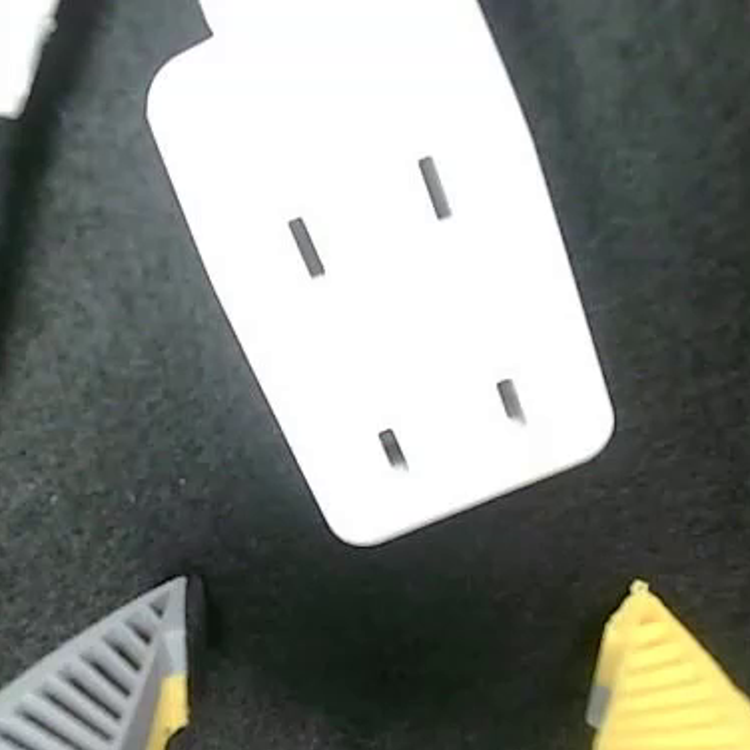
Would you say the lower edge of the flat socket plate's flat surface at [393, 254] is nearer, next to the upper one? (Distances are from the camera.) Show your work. Normal (right, down, forward): (0.16, 0.28, -0.95)
Result: No.
